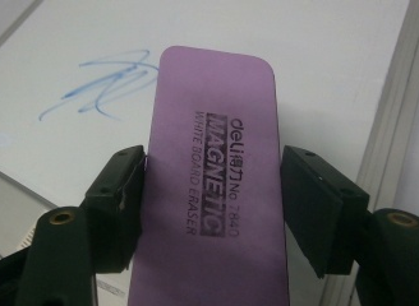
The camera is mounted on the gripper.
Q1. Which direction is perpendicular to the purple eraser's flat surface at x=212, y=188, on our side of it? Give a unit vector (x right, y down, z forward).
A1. x=0.12, y=-0.36, z=-0.93

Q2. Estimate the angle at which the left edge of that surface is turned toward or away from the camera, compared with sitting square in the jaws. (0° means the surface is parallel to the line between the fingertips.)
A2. Toward by 2°.

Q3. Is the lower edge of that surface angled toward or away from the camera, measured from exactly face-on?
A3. Toward.

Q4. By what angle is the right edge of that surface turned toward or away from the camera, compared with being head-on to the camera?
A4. Away by 8°.

